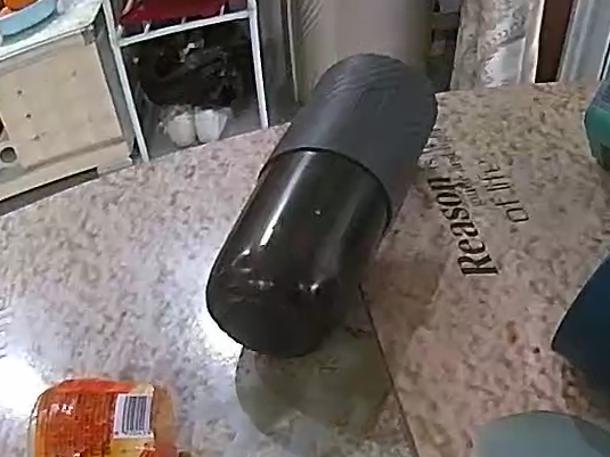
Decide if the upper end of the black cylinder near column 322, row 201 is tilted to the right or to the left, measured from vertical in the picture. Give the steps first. Ends: upper column 401, row 55; lower column 254, row 353
Result: to the right
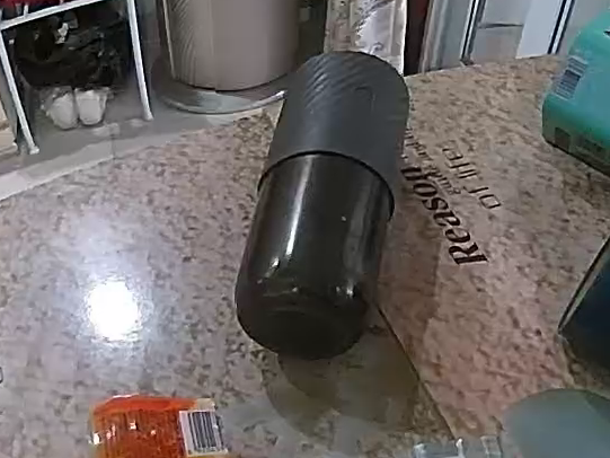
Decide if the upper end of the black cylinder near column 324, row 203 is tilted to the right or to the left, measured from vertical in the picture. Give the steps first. Ends: upper column 356, row 52; lower column 297, row 356
Result: to the right
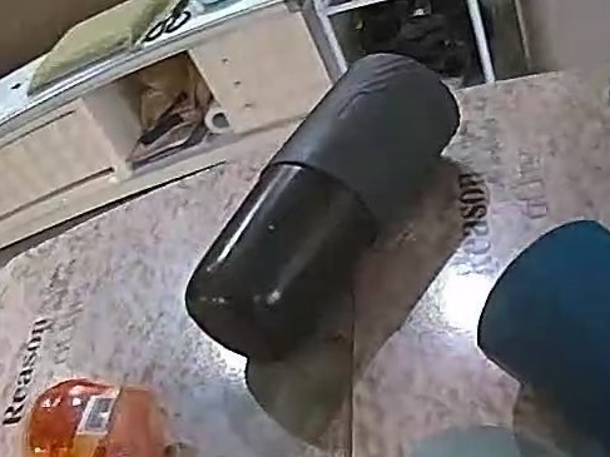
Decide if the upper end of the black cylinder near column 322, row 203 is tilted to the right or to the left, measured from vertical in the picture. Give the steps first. Ends: upper column 430, row 70; lower column 226, row 346
Result: to the right
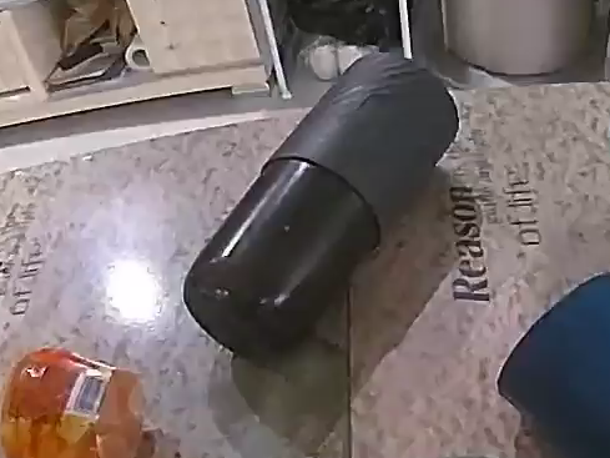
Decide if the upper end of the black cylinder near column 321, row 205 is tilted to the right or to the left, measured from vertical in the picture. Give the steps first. Ends: upper column 419, row 63; lower column 231, row 351
Result: to the right
